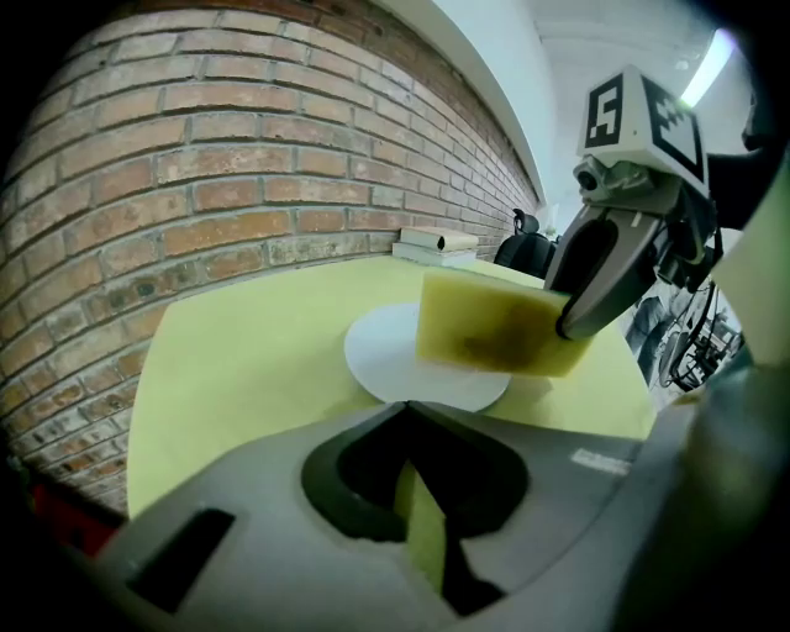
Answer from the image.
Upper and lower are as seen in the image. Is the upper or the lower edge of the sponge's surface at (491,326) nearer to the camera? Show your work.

Normal (right, down, forward): x=-0.26, y=0.47, z=-0.84
Result: upper

